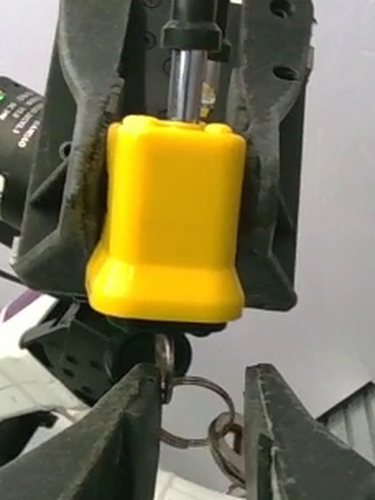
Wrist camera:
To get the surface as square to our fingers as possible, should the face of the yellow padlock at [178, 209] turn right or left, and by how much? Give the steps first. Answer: Normal (right, down, forward): x=0.06, y=0.16, z=-0.99
Fingers: x=0.03, y=-0.73, z=0.69
Result: turn it 8 deg left
